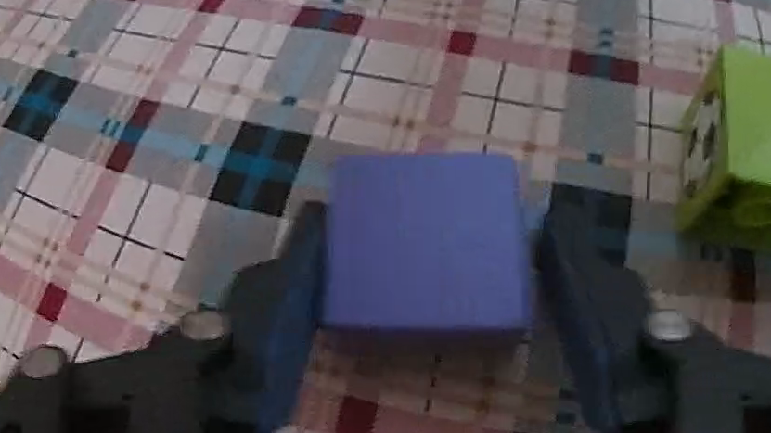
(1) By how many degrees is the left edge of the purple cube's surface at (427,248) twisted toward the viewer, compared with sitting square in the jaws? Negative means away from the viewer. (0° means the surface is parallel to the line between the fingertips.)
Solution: -6
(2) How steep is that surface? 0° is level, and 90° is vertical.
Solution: 6°
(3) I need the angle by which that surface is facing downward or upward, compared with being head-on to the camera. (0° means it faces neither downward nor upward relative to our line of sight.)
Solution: upward by 23°
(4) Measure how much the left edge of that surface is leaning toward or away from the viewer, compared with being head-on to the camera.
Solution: away from the viewer by 6°
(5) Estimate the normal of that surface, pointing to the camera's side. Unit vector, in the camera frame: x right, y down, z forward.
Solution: x=-0.16, y=-0.44, z=-0.89
